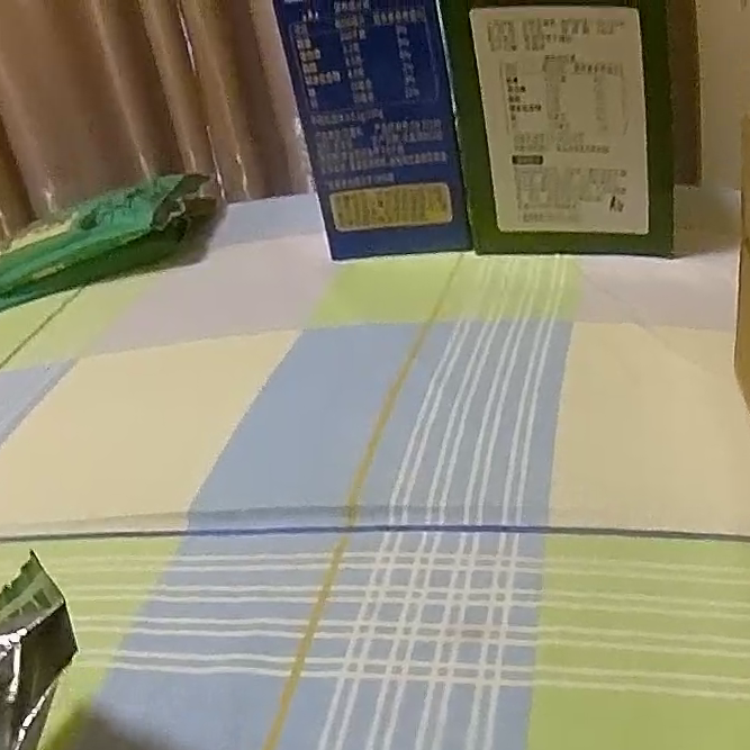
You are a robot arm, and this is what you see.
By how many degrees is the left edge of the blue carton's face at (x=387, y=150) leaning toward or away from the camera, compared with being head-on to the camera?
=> 7° away.
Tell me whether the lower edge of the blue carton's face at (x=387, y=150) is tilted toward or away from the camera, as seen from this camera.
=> Away.
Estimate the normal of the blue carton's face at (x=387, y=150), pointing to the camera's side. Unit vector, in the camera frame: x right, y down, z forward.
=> (-0.14, 0.48, -0.86)
